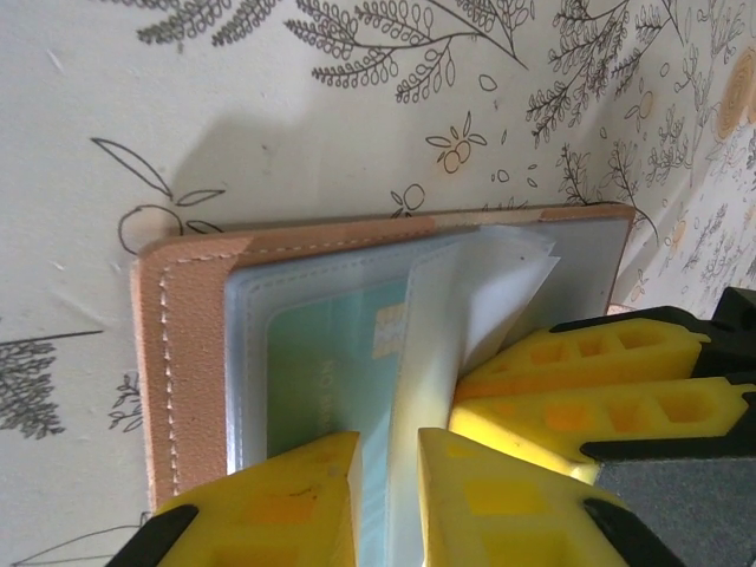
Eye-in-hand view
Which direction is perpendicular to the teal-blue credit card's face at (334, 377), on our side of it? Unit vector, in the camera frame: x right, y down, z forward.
[0.65, 0.25, -0.72]
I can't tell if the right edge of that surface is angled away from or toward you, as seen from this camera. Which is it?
Away from me.
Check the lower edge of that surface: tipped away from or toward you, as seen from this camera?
Away from me.
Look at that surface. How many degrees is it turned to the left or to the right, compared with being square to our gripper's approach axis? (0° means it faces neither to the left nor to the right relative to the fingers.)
42° to the right.
